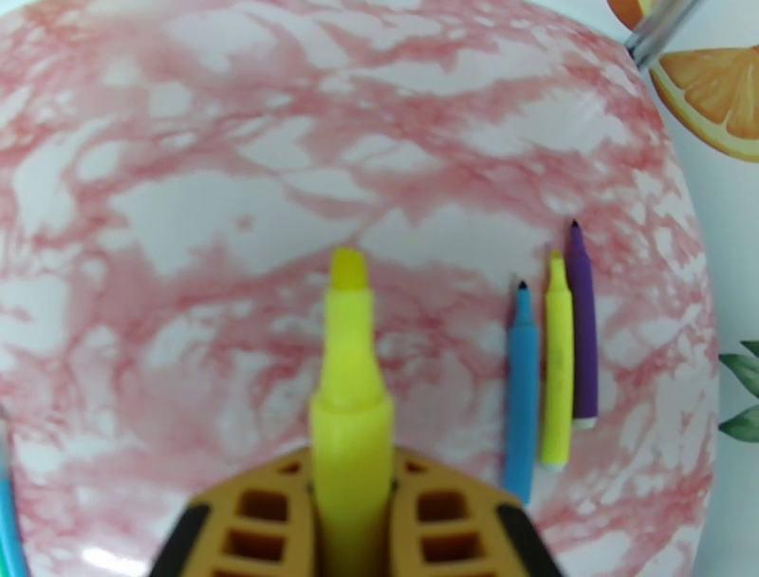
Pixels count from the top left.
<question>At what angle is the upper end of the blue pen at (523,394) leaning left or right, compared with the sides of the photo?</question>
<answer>1° right.</answer>
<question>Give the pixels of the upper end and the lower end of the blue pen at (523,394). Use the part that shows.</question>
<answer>(520,281) and (516,504)</answer>
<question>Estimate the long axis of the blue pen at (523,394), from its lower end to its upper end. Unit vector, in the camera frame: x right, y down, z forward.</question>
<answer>(0.04, -0.96, 0.27)</answer>
